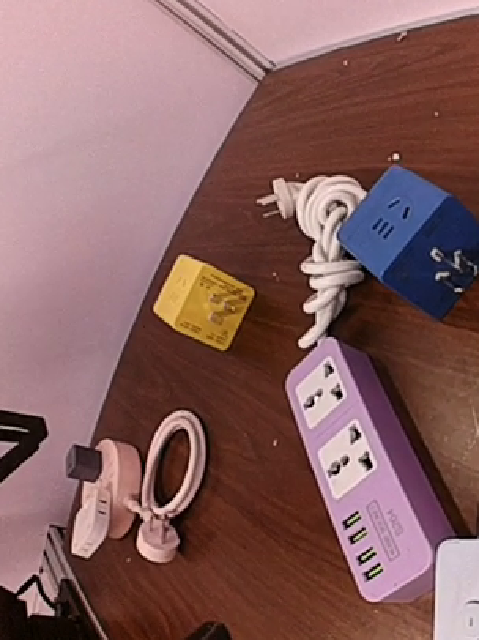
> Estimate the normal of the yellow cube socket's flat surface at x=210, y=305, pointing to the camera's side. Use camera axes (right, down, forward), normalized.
[0.45, 0.24, -0.86]
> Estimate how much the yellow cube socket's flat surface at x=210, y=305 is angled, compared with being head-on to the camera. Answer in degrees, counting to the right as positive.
24
